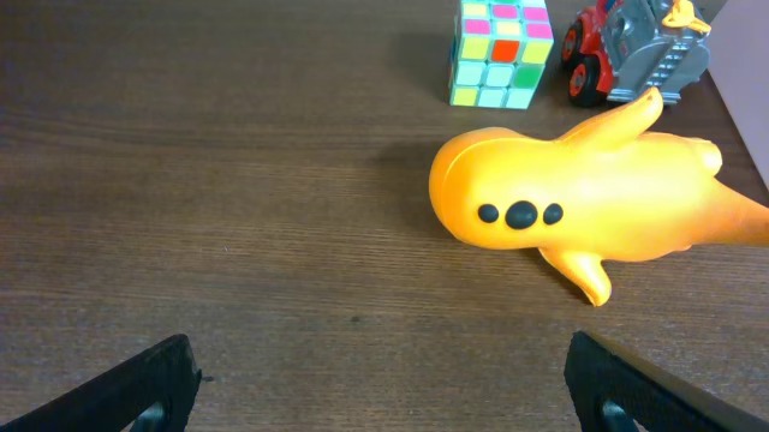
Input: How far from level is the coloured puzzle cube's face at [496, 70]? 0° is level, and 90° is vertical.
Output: 90 deg
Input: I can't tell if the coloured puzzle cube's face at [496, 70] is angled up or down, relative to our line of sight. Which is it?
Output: down
